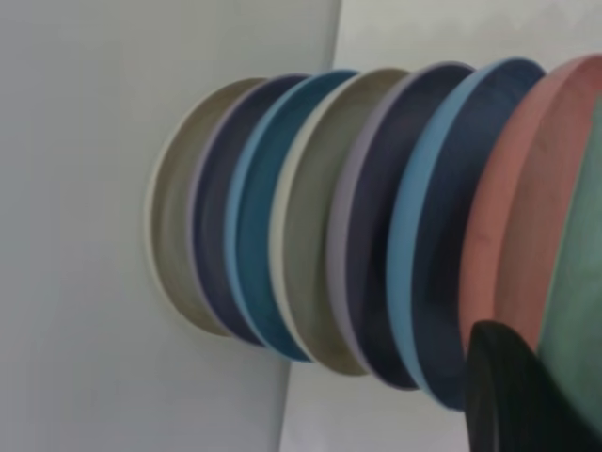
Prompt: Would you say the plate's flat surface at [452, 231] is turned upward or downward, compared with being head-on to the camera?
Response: down

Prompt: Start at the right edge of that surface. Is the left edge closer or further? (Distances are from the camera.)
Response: closer

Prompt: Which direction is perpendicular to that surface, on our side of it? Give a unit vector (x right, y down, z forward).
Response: x=0.68, y=0.12, z=-0.73

